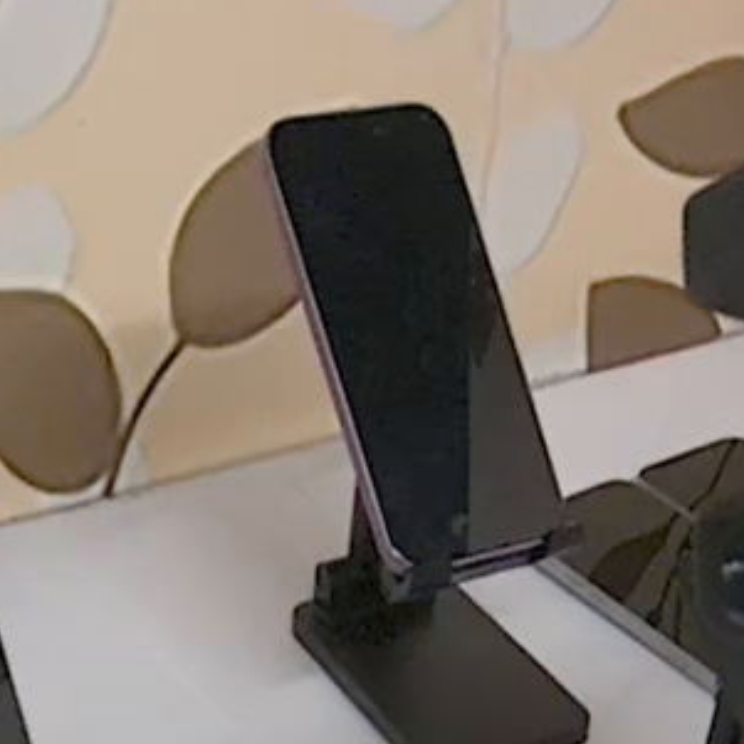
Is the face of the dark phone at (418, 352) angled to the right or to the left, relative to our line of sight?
right

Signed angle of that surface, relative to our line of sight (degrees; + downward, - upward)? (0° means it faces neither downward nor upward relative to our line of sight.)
-24

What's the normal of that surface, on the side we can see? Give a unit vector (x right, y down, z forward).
(0.38, -0.37, -0.85)

